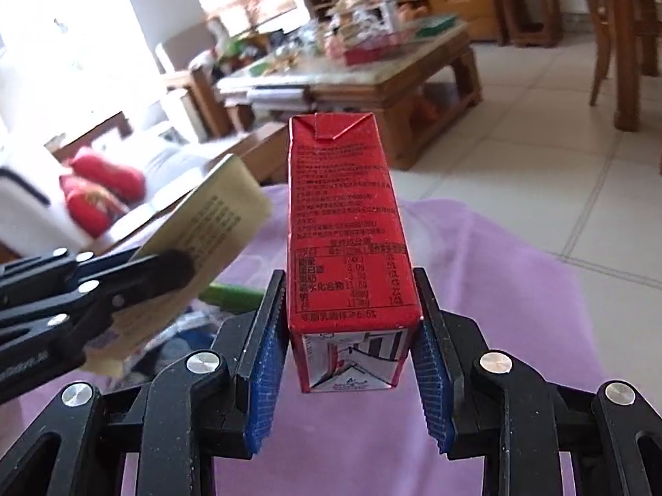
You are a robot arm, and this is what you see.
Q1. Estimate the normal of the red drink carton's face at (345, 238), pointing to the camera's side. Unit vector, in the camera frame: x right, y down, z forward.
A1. [-0.05, -0.61, -0.79]

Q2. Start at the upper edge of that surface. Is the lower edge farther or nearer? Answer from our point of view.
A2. nearer

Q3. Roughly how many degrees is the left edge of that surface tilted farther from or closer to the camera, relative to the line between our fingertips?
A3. farther by 2 deg

